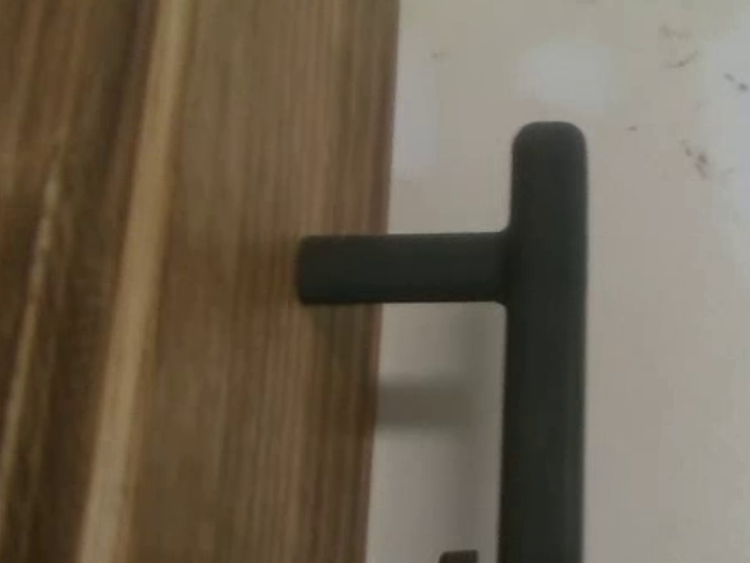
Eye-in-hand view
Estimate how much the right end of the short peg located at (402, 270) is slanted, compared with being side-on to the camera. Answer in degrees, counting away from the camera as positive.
-16
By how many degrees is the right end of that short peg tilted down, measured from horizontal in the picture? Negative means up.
-3
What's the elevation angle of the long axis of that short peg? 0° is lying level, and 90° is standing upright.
3 degrees.
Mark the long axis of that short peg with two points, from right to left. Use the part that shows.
(507, 265) and (295, 275)
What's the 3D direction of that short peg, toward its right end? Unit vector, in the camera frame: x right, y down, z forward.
x=0.95, y=-0.06, z=-0.30
